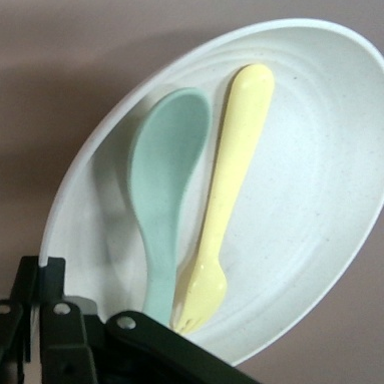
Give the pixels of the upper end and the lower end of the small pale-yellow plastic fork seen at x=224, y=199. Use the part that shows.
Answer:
x=255, y=63 and x=192, y=337
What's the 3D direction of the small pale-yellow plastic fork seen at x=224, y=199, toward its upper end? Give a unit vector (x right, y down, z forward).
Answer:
[0.18, -0.88, -0.44]
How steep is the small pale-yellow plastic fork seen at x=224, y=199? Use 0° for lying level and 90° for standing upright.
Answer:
5°
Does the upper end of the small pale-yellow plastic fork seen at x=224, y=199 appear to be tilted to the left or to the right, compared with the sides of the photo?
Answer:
right
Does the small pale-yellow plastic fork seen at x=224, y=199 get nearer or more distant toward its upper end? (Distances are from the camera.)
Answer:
nearer
